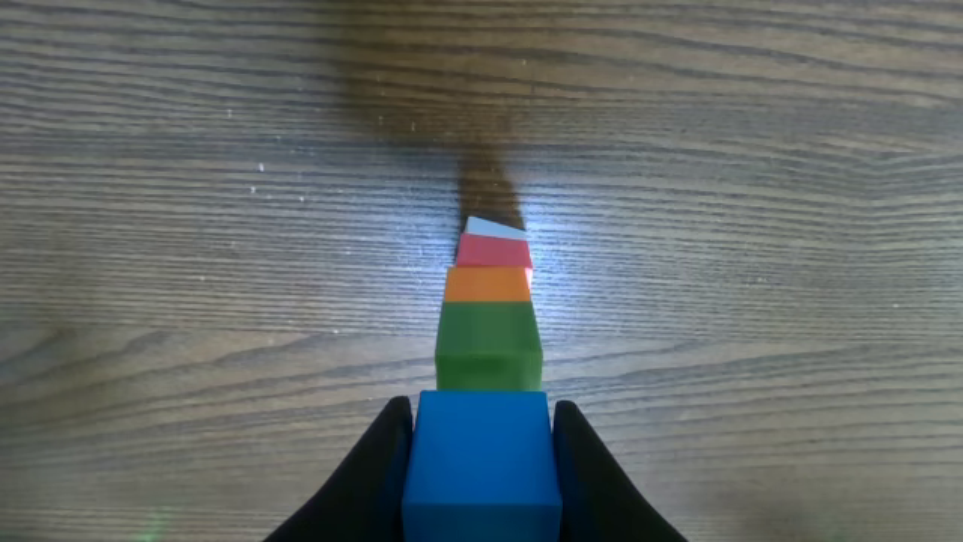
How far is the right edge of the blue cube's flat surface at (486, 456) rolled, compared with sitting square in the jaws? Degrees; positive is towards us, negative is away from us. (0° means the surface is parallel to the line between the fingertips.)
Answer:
1
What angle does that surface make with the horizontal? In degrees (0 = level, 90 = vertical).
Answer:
79 deg
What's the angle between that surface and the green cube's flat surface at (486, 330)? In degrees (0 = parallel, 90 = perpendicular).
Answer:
4 deg
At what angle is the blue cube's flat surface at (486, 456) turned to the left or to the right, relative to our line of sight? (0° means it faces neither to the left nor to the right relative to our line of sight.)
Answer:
Right by 1 deg
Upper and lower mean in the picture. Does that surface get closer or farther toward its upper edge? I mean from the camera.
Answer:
Farther
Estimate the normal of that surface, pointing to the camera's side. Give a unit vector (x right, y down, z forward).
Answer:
x=0.00, y=-0.83, z=-0.56
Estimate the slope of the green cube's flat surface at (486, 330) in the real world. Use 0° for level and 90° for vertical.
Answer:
83 deg
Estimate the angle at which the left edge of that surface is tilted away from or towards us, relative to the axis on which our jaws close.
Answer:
Away by 2 deg
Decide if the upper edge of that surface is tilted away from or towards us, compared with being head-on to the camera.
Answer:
Away
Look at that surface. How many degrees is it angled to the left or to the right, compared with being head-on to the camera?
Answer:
Left by 1 deg
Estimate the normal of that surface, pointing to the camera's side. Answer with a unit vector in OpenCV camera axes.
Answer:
x=-0.02, y=-0.87, z=-0.50
